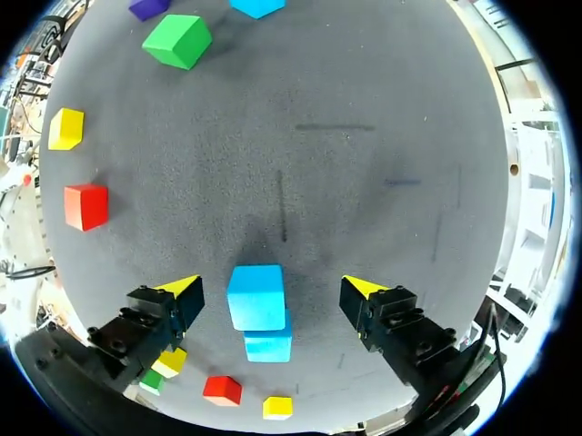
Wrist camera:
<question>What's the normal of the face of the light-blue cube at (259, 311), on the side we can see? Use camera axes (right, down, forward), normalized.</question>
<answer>(0.13, 0.18, -0.97)</answer>
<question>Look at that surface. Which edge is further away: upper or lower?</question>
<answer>lower</answer>
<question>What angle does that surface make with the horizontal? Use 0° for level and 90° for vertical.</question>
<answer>4 degrees</answer>
